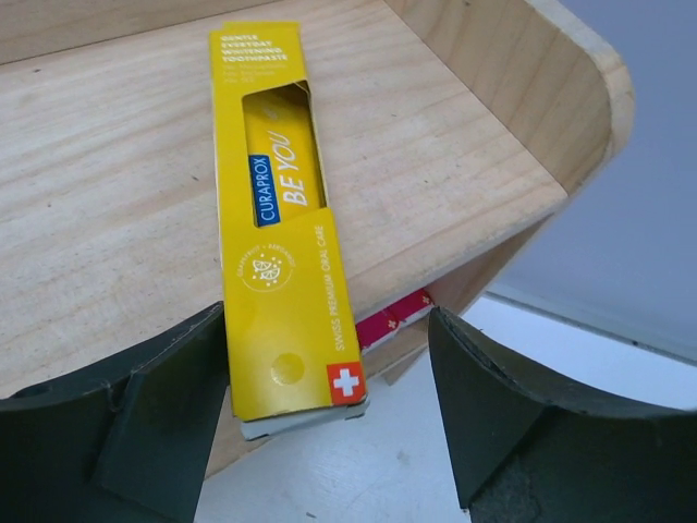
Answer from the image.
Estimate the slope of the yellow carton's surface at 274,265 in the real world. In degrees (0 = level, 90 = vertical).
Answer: 3°
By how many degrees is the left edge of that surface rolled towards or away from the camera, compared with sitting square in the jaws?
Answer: 4° towards
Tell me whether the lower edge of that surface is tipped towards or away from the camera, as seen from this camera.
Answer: towards
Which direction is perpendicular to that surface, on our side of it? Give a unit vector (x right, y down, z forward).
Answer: (0.07, -0.48, -0.88)
